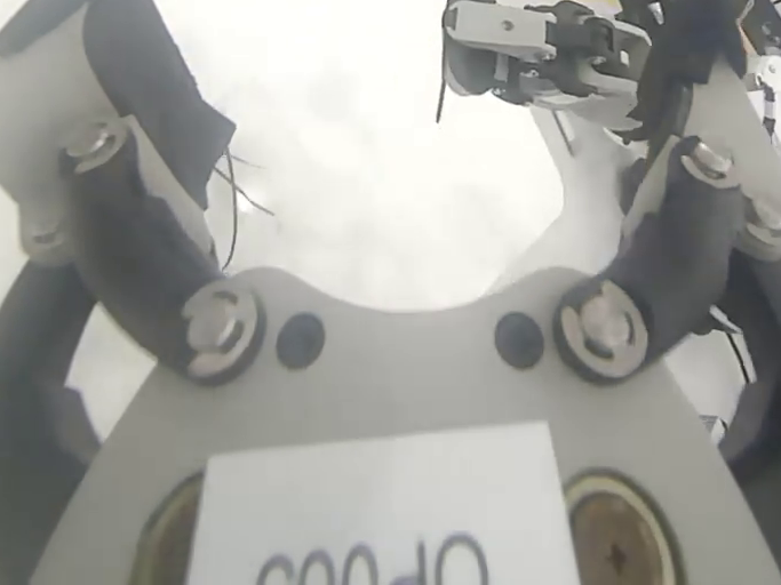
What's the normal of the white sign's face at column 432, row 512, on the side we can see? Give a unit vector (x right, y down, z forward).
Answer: (-0.11, -0.47, -0.88)
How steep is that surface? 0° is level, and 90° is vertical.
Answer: 53°
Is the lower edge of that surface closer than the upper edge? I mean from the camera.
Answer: yep
